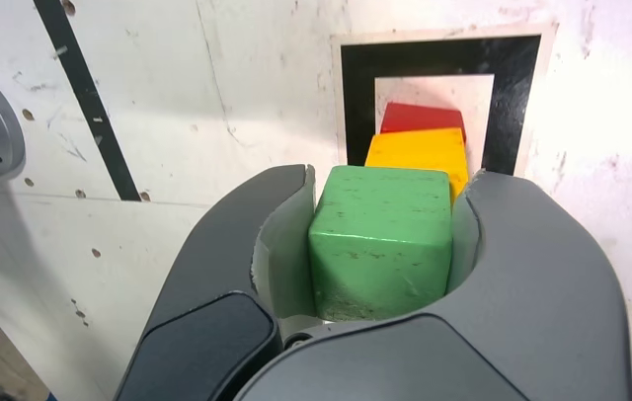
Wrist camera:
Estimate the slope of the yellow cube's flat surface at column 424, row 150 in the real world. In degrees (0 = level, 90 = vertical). 88°
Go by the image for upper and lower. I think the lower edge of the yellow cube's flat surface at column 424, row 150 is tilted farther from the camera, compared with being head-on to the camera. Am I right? no
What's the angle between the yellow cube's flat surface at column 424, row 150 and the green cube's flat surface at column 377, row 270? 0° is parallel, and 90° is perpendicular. 86°
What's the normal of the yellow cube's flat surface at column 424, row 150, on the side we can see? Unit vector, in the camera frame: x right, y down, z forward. x=-0.19, y=-0.83, z=-0.53
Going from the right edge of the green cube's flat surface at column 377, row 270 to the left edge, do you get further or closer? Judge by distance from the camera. further
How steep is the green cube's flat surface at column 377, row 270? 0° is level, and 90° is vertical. 2°
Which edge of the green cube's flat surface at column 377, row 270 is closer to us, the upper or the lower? upper
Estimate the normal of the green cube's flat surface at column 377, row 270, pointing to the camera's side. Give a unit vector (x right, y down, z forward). x=-0.23, y=0.49, z=-0.84
